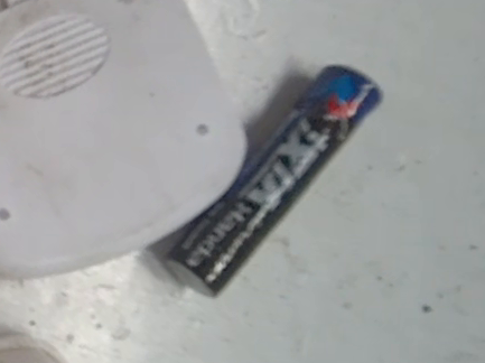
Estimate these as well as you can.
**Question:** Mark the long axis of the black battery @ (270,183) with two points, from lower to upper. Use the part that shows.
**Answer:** (186,282) and (363,74)

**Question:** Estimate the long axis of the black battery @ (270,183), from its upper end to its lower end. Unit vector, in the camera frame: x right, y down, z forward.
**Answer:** x=-0.57, y=0.74, z=-0.35

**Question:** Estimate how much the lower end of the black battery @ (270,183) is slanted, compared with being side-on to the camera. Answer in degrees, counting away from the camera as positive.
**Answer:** -22

